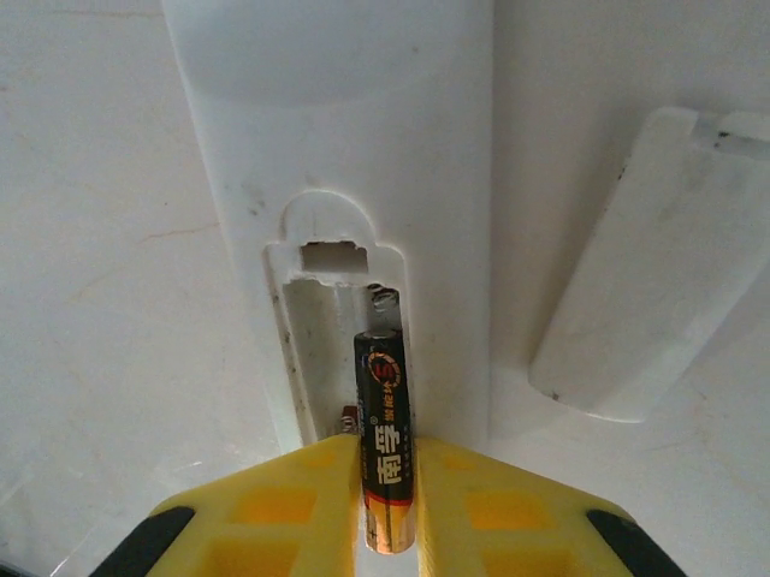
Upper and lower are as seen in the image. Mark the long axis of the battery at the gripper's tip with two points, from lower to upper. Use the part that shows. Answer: (390, 553) and (379, 330)
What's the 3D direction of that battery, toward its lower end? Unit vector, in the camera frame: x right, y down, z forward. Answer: (0.05, 0.98, 0.20)
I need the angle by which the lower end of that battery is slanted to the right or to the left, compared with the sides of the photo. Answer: to the right by 3 degrees
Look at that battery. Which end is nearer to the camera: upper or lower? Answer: the upper end
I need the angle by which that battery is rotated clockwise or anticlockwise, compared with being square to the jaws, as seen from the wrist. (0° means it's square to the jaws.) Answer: anticlockwise by 3 degrees
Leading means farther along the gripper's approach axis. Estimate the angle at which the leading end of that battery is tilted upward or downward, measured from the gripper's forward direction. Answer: upward by 75 degrees
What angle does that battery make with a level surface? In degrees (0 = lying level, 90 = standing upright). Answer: 18 degrees
